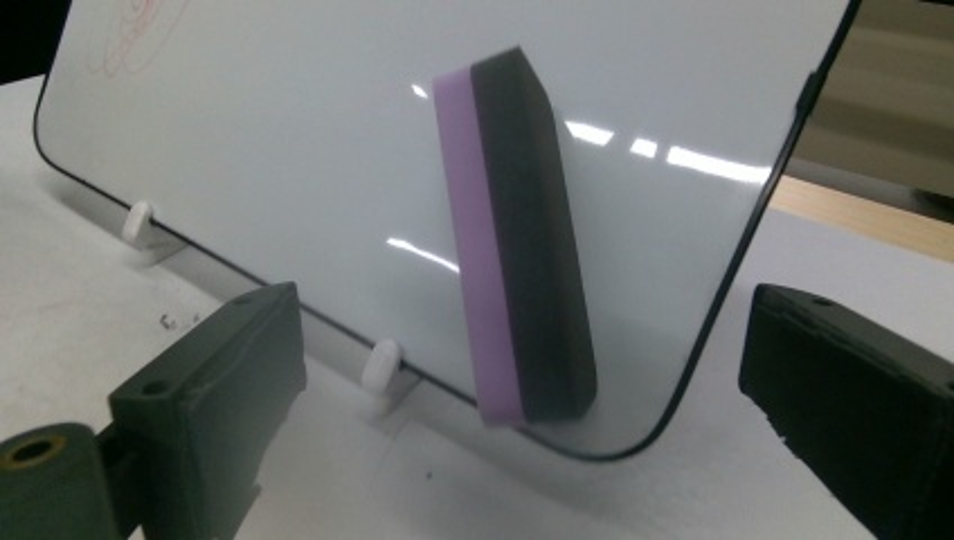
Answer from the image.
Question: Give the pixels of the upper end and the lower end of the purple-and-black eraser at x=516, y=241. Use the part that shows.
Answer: x=485, y=54 and x=547, y=422

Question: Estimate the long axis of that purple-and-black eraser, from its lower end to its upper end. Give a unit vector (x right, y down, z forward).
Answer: x=-0.16, y=-0.98, z=0.08

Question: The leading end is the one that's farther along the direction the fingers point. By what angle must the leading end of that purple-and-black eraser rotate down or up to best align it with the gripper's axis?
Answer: turn it down by 67°

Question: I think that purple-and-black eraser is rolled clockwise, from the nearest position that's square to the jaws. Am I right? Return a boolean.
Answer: false

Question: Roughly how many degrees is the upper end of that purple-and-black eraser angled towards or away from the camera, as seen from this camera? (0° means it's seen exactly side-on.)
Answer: away by 8°

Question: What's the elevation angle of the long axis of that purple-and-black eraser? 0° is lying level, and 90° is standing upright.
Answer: 42°

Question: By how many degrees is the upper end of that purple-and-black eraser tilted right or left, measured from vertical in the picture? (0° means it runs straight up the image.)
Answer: left by 10°

